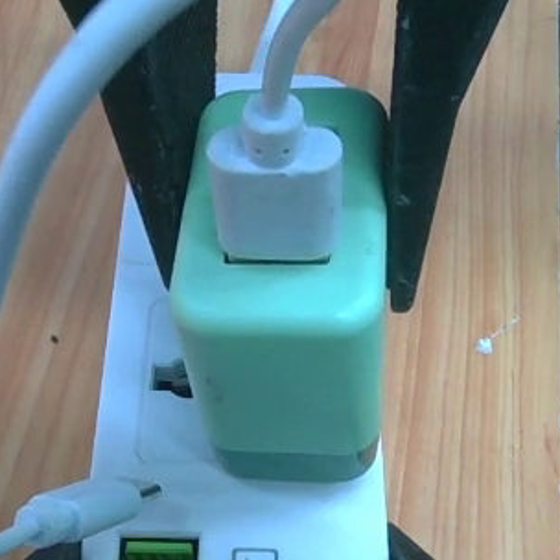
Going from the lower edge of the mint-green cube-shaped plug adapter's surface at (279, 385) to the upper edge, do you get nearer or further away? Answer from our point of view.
nearer

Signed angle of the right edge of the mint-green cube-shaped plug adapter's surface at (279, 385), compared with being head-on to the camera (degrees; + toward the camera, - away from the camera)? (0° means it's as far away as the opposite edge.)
7

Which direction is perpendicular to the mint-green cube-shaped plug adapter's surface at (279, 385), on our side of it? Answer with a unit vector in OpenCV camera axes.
[-0.07, 0.76, -0.65]

